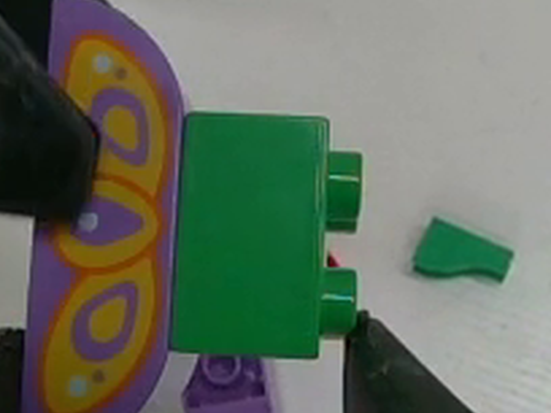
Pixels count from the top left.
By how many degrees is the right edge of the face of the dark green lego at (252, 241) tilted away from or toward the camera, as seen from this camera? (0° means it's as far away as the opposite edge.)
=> 2° toward the camera.
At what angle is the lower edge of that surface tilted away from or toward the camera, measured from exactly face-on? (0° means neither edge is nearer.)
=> 7° toward the camera.
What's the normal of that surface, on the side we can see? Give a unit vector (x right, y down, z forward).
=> (-0.02, -0.15, -0.99)
